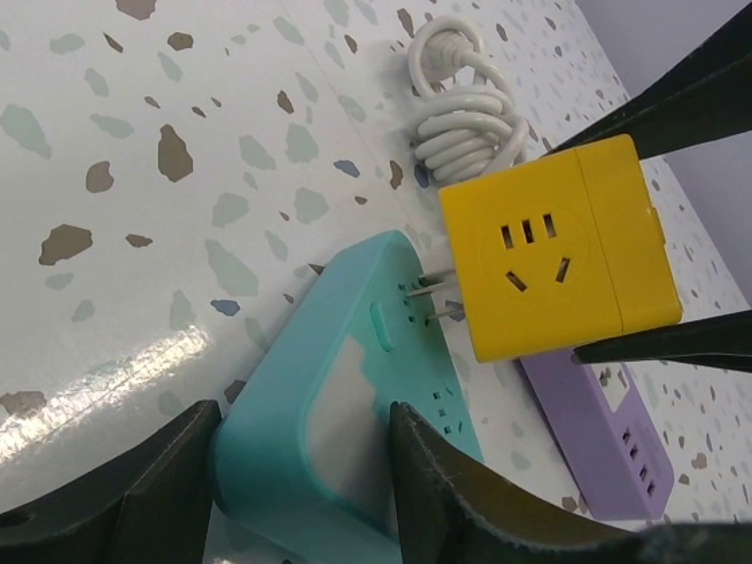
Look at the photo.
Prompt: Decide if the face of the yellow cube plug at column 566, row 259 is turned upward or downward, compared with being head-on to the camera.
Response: up

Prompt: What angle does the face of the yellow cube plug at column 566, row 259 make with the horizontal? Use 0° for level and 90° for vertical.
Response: 59 degrees

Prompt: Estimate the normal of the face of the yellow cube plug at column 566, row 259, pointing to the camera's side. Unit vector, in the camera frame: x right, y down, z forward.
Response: (-0.28, -0.14, -0.95)

